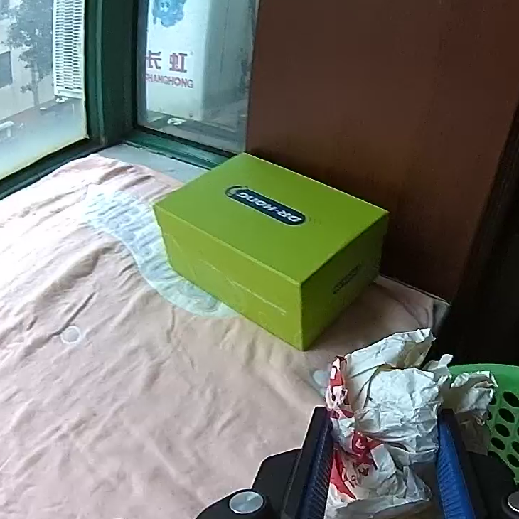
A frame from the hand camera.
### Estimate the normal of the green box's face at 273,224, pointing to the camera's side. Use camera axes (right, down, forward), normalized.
[-0.09, -0.76, -0.65]

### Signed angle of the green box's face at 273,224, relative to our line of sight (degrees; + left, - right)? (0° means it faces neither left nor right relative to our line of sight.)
6

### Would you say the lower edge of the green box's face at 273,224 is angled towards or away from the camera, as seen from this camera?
Towards.

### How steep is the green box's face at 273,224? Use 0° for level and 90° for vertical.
7°.

